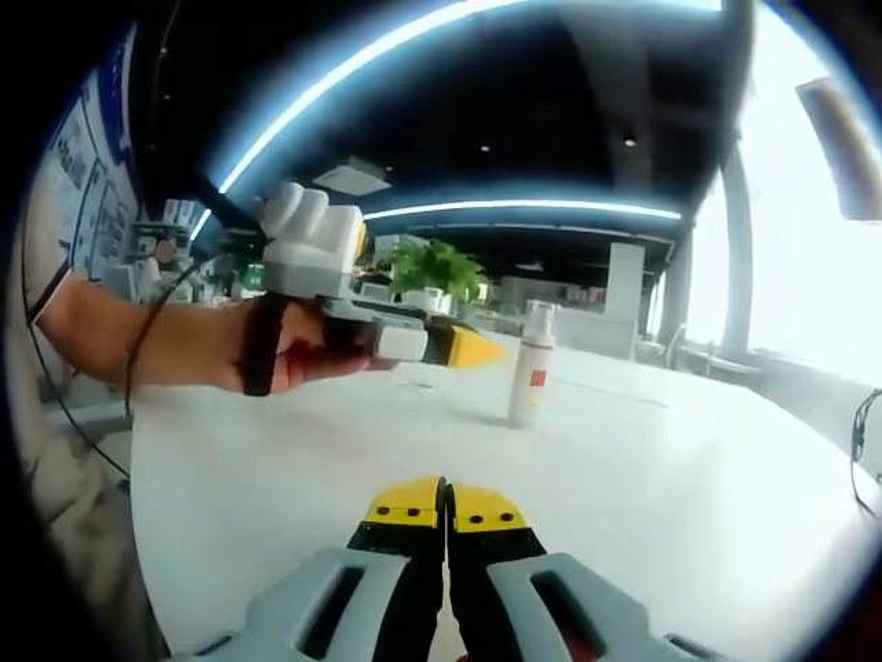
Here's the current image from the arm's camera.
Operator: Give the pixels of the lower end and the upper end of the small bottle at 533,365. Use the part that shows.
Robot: 519,428 and 544,302
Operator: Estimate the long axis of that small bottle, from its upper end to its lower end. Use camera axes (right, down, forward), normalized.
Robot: x=-0.17, y=0.98, z=0.05
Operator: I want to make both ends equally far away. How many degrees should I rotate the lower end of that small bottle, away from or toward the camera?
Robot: turn it toward the camera by 6°
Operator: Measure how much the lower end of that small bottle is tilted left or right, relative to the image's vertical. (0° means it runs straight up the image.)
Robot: left by 12°
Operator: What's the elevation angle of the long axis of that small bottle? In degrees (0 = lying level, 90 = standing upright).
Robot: 86°
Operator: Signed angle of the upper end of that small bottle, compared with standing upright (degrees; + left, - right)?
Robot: -1
